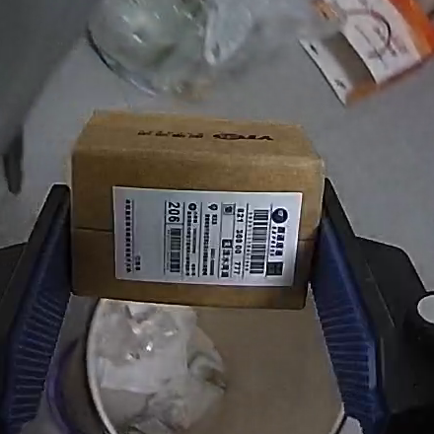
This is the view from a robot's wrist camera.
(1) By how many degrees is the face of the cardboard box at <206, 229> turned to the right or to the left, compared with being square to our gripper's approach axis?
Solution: 1 degree to the left
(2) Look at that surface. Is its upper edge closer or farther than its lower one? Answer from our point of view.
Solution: closer
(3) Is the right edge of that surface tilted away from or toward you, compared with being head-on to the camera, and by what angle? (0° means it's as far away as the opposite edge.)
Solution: 1 degree away from me
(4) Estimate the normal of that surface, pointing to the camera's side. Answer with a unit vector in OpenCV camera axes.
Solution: (0.04, 0.38, -0.92)
